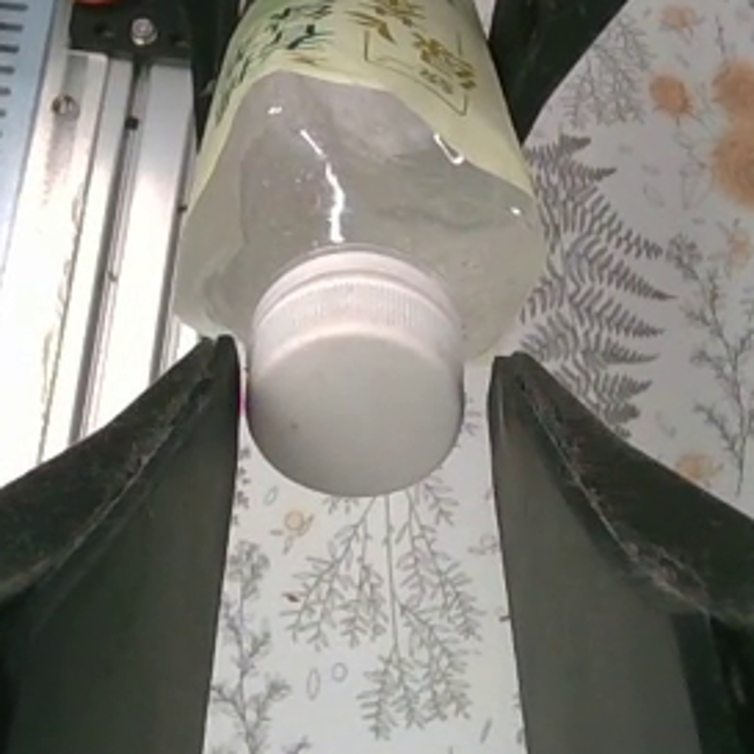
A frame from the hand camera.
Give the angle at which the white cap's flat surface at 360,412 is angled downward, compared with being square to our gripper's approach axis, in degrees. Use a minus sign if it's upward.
-23
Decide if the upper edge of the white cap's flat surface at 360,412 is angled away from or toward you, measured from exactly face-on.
toward me
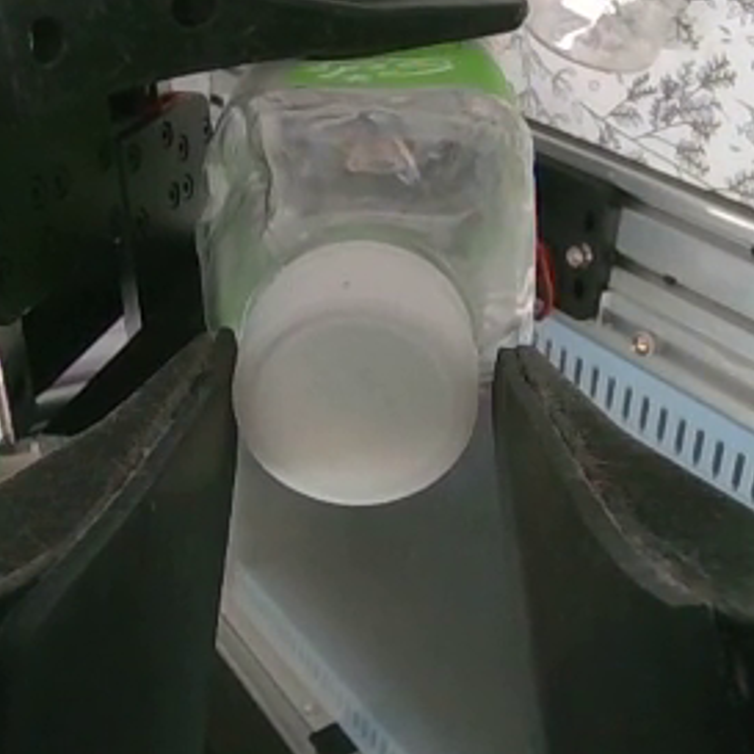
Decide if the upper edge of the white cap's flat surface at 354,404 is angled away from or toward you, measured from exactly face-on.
toward me
